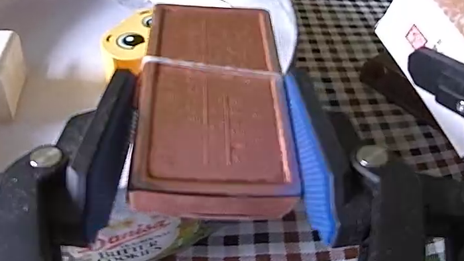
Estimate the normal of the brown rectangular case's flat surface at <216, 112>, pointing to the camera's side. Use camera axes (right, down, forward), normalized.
[0.12, -0.56, -0.82]
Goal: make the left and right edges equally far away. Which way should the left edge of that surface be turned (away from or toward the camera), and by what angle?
turn it away from the camera by 6 deg
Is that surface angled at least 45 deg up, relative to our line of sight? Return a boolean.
false
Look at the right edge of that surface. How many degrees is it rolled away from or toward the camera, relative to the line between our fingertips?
away by 4 deg
